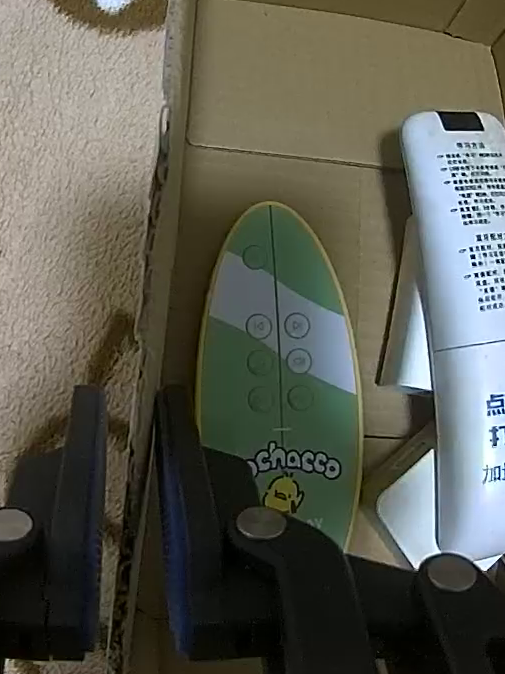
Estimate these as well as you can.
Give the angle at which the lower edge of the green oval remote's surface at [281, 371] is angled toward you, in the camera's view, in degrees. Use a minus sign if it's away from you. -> 7
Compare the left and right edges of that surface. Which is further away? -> Right.
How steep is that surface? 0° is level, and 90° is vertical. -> 5°.
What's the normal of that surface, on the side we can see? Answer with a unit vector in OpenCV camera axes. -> [0.18, -0.18, -0.97]
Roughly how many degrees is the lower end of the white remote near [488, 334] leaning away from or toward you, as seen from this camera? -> 7° toward.
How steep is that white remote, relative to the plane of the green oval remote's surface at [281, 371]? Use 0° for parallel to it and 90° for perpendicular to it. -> 2°.
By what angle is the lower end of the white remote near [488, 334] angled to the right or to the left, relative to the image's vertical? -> 6° right.
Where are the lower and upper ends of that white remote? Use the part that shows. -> [496, 563] and [447, 106]
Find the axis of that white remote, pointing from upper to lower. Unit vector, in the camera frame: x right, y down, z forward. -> [0.06, 0.99, -0.14]
